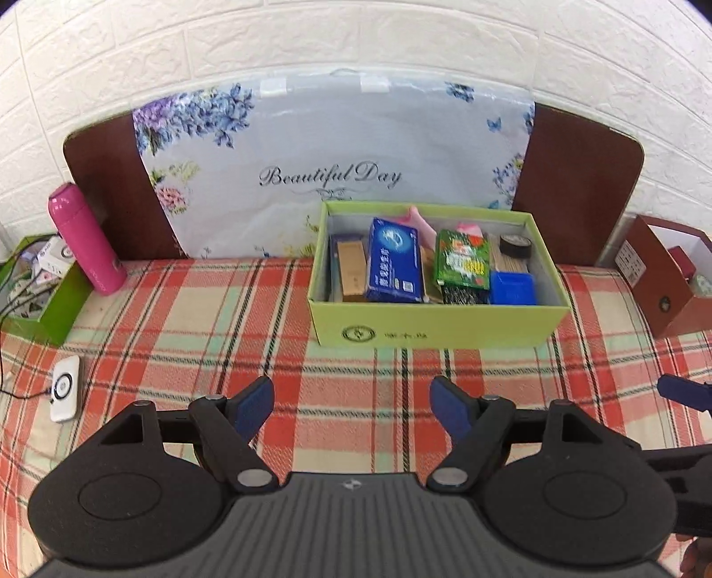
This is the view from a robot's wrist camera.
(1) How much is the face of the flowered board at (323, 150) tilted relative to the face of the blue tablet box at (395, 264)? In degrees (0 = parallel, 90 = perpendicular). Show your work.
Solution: Normal (right, down, forward): [-0.01, 0.75, -0.66]
Other normal: [0.20, -0.56, -0.81]
Result: 83 degrees
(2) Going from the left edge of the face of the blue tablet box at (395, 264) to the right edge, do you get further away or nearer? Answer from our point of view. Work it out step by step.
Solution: Normal (right, down, forward): [0.20, -0.56, -0.81]
Result: further away
